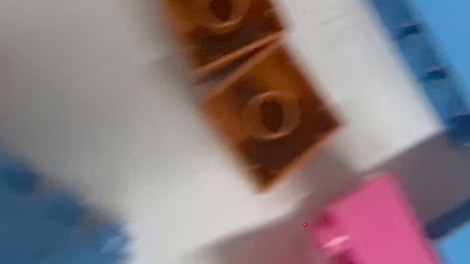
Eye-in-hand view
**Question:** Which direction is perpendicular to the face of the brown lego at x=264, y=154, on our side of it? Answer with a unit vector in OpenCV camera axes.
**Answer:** x=0.04, y=-0.10, z=-0.99

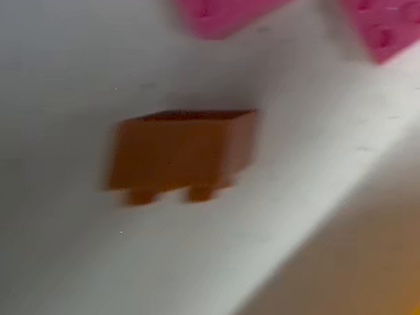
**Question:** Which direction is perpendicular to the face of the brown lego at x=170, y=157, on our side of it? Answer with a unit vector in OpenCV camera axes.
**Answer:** x=-0.32, y=0.11, z=-0.94

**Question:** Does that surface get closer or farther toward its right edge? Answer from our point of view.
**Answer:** Closer.

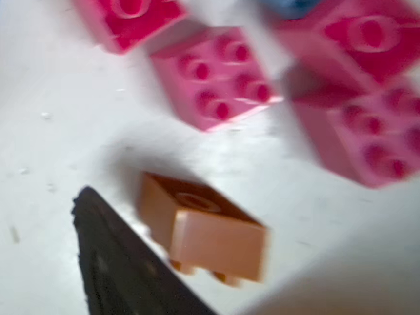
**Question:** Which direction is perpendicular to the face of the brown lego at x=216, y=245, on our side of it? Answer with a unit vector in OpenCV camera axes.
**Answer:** x=0.46, y=0.30, z=-0.84

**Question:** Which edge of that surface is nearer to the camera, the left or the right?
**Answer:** Left.

